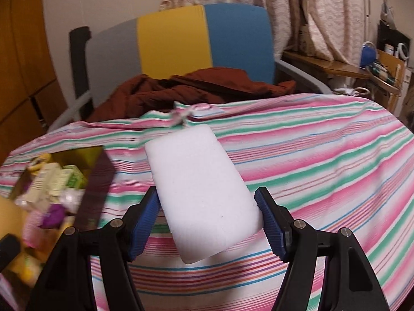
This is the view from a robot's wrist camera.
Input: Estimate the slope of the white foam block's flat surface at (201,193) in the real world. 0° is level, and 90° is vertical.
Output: 14 degrees
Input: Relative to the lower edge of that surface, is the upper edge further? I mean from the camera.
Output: Yes
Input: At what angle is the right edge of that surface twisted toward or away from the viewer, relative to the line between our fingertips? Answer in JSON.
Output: {"direction": "toward", "degrees": 1}
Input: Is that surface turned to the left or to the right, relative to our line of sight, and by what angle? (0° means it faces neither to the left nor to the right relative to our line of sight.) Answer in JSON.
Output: {"direction": "left", "degrees": 3}
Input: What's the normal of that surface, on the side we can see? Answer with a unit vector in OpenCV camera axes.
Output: [-0.02, -0.56, -0.83]
